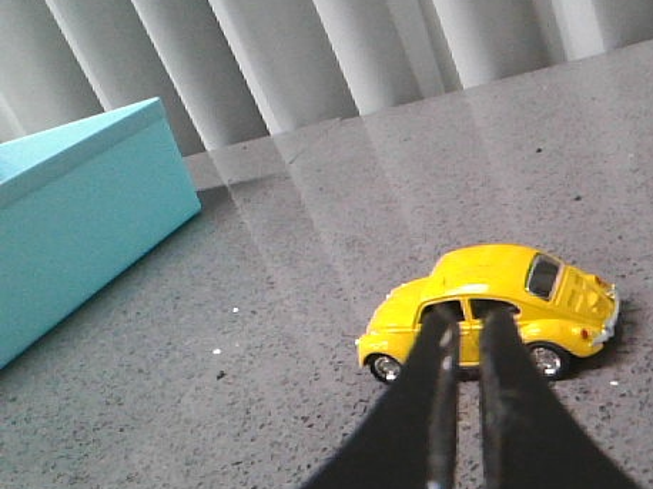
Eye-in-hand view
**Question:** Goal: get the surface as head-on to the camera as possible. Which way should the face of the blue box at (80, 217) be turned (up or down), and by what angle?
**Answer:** turn it 4° down

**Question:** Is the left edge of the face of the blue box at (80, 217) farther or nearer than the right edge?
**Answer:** nearer

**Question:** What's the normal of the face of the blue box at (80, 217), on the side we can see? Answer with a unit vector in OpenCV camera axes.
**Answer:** [0.83, -0.04, -0.55]

